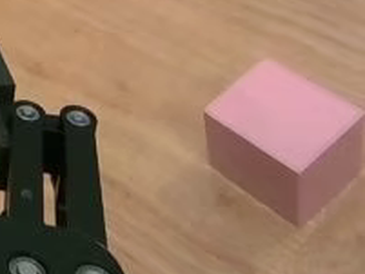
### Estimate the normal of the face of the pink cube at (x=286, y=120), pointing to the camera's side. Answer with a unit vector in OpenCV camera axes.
(-0.03, -0.57, -0.82)

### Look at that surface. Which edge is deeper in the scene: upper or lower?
The upper edge.

